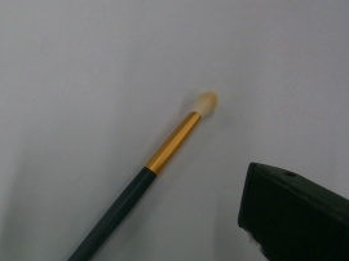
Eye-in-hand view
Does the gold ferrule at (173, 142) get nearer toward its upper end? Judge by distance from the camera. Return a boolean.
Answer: false
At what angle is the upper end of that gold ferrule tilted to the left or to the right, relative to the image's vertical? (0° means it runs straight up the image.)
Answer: 39° right
